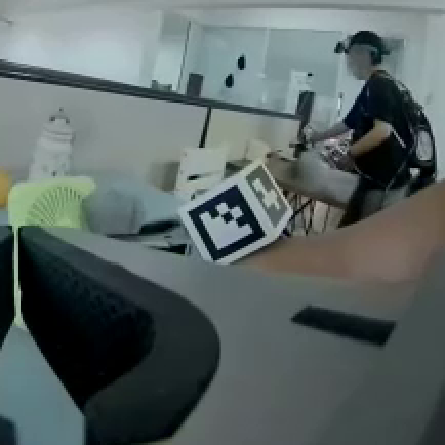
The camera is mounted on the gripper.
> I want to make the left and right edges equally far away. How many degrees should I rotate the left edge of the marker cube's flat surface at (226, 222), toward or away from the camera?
Turn it toward the camera by 6 degrees
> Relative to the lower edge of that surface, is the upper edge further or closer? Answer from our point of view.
Closer
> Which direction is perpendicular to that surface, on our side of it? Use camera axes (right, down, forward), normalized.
[-0.11, 0.14, -0.98]
